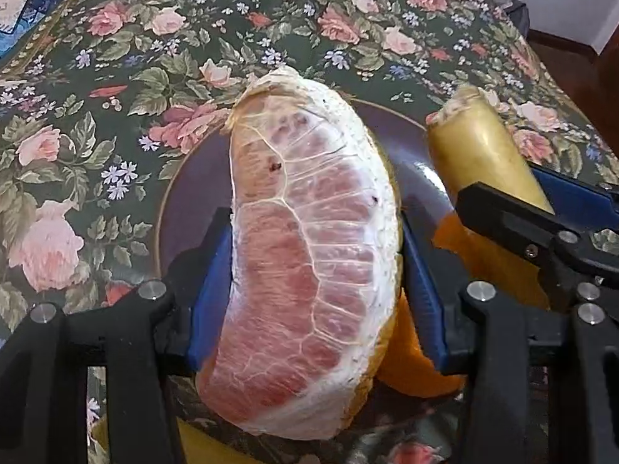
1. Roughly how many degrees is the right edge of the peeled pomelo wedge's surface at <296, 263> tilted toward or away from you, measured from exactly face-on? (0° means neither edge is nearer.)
21° toward me.
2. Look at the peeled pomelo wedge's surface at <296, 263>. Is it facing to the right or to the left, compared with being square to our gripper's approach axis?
To the left.
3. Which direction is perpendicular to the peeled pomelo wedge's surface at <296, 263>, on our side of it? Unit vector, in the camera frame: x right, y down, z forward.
(-0.32, -0.08, -0.94)
